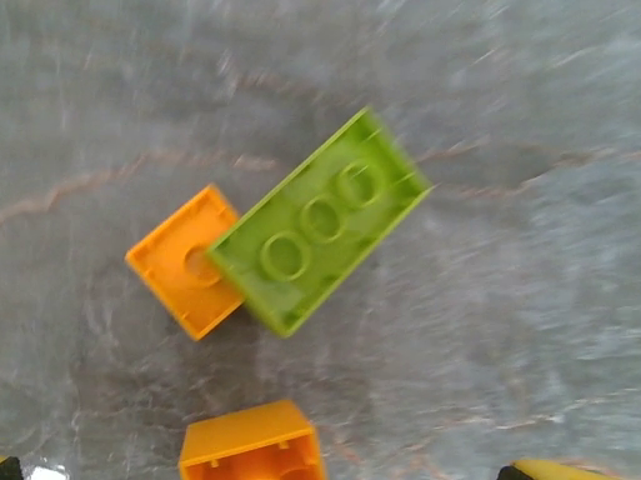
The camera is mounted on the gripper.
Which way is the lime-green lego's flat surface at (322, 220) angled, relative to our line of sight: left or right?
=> right
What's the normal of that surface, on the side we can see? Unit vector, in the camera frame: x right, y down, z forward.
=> x=0.40, y=-0.13, z=-0.91
